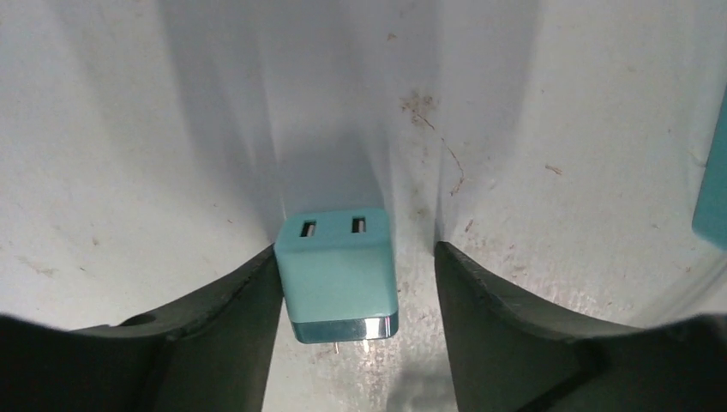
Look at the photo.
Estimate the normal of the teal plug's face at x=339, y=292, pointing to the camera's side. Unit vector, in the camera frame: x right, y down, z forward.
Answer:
[-0.01, 0.38, -0.92]
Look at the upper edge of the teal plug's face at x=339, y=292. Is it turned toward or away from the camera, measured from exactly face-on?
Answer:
Toward
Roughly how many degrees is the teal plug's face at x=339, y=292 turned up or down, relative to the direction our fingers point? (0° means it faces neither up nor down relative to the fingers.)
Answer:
28 degrees up
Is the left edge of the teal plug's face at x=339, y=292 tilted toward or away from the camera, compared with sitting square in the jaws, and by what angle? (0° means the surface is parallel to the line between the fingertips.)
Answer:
0 degrees
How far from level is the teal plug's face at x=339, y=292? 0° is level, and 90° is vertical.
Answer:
6 degrees
